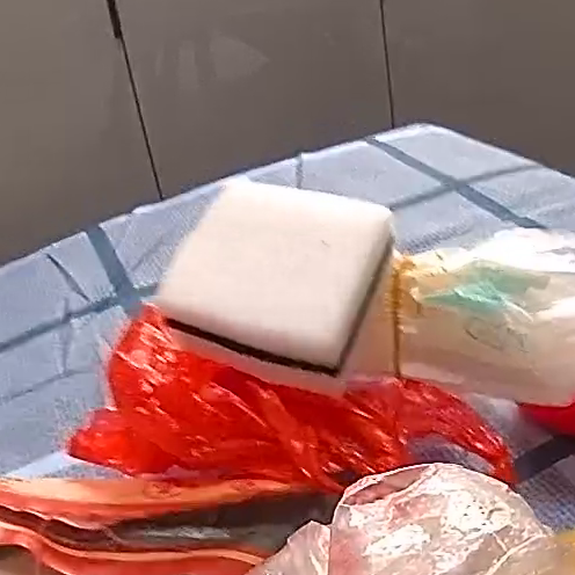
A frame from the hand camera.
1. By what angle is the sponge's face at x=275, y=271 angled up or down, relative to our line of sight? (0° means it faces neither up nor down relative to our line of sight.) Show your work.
Normal (right, down, forward): [-0.15, -0.59, -0.79]
Result: 38 deg up
